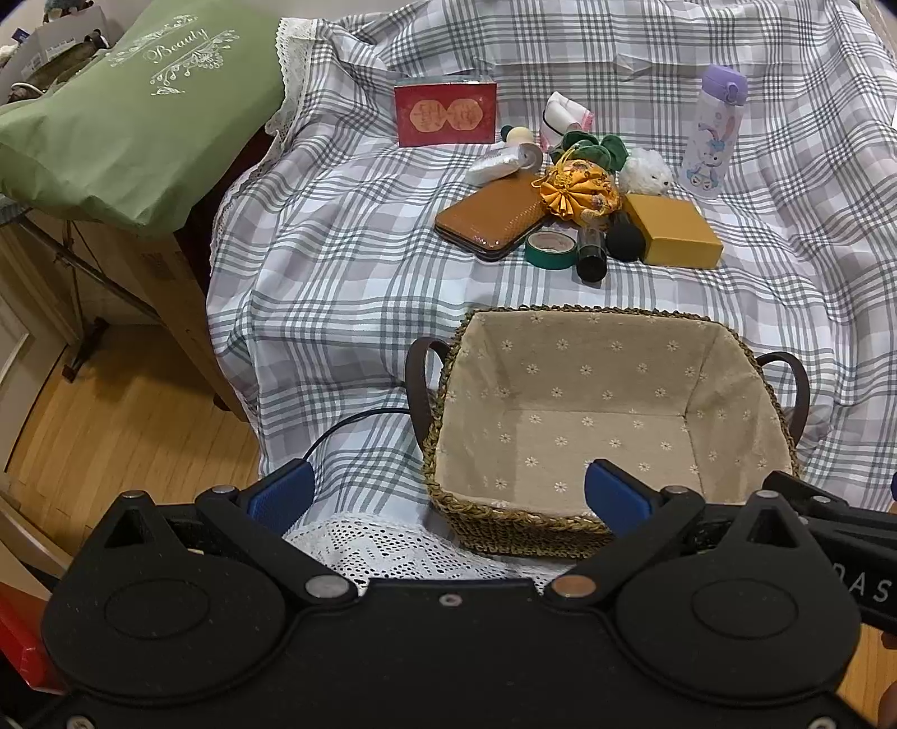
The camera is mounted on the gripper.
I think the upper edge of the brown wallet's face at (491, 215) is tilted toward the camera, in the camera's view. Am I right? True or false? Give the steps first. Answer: Normal (right, down, forward): (-0.05, -0.56, -0.83)
Result: False.
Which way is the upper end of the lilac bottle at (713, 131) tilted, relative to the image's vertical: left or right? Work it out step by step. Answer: Ends: upper (727, 66); lower (696, 196)
Result: Right.
